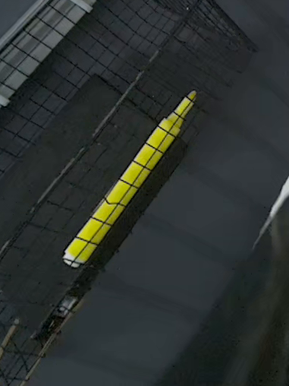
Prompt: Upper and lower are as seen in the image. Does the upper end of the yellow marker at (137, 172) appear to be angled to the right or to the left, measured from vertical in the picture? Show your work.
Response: Ends: upper (195, 94); lower (68, 265)
Result: to the right

